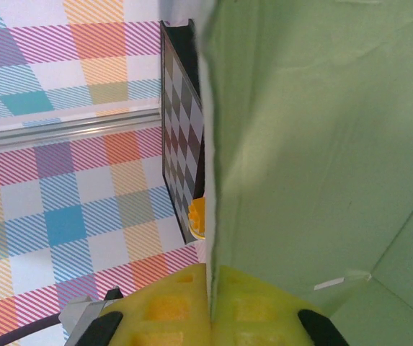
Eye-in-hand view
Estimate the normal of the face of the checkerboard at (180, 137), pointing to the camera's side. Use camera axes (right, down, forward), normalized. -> x=-0.93, y=0.21, z=-0.29
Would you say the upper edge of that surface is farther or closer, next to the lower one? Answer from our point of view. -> closer
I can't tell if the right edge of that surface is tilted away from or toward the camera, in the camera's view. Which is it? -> toward
